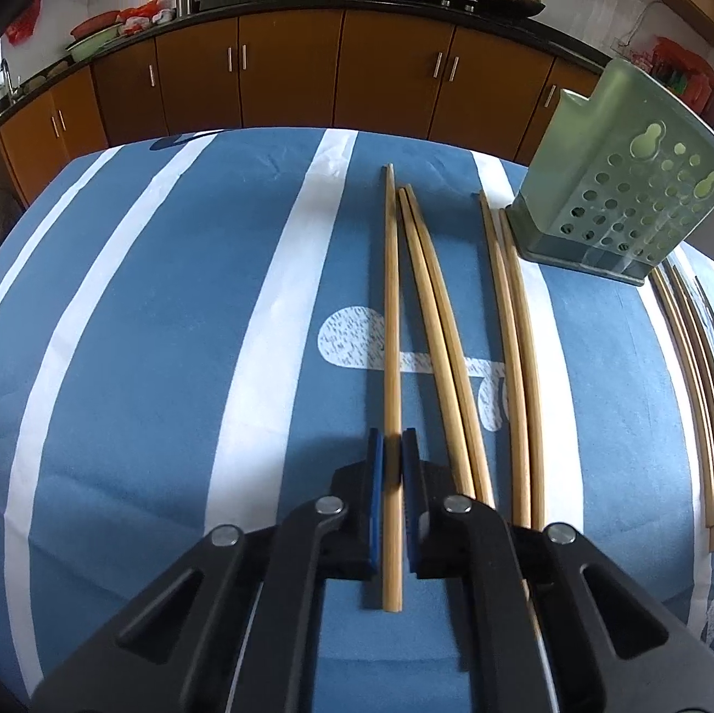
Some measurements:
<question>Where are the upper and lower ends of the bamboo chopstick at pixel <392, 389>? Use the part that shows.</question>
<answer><390, 164> and <394, 611></answer>
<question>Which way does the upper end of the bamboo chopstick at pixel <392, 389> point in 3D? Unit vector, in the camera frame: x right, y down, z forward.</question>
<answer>[0.04, -0.88, 0.47]</answer>
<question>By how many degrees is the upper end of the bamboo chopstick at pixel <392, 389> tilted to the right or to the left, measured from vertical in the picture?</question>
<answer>0 deg.</answer>
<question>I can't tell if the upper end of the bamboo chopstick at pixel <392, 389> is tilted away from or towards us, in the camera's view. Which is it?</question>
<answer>Away from us.</answer>
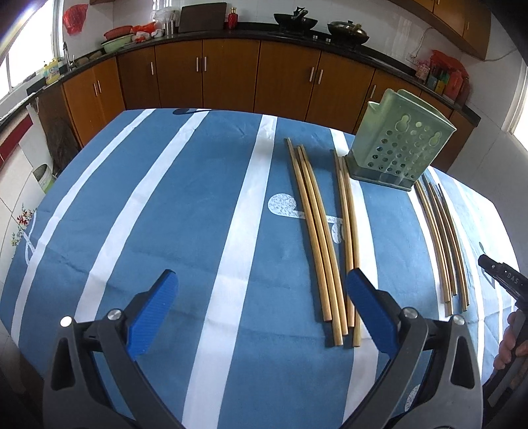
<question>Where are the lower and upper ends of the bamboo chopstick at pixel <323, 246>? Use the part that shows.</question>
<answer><339, 345> and <298, 147></answer>
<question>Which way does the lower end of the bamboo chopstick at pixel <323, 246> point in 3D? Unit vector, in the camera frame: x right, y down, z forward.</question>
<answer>[0.04, 0.80, -0.60]</answer>
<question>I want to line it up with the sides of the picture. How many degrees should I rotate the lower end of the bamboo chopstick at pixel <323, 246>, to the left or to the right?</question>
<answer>Turn it to the left by 12 deg.</answer>
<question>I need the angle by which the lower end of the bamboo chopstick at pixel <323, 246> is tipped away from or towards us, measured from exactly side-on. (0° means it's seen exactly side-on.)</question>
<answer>Towards us by 34 deg.</answer>
